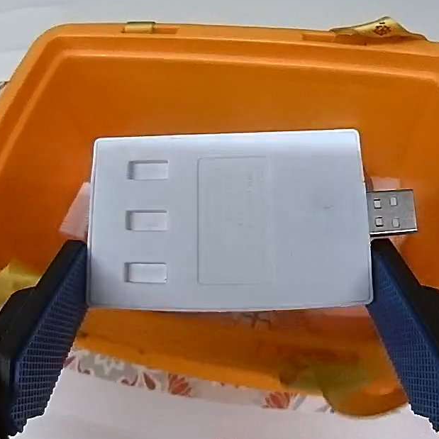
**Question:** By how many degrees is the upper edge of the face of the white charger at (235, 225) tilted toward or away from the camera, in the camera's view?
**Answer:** 7 degrees away

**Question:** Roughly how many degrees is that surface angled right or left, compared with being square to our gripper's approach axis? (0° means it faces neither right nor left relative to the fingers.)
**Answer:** 6 degrees left

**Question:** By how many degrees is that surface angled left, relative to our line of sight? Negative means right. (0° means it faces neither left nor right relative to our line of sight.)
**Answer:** 4

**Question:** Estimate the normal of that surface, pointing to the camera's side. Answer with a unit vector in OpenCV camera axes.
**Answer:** [-0.10, -0.14, -0.98]

